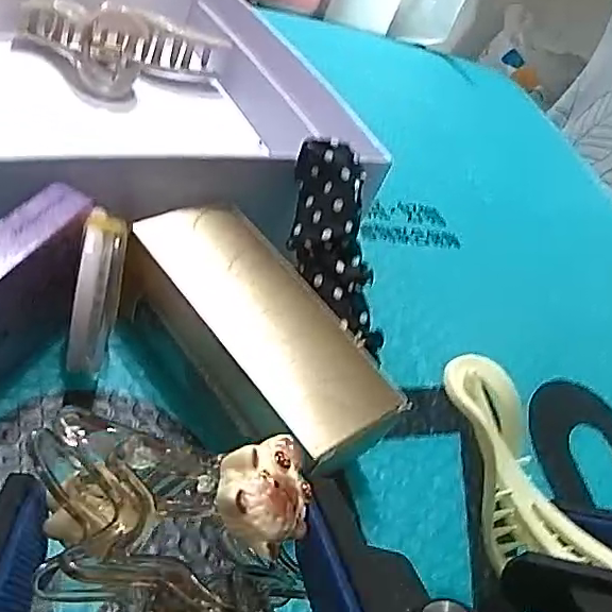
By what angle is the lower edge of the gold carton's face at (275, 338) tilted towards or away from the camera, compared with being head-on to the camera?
42 degrees towards
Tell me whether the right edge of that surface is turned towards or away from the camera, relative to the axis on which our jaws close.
away
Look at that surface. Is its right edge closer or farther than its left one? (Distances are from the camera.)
farther
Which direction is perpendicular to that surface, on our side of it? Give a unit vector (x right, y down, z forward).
(0.38, -0.66, -0.65)
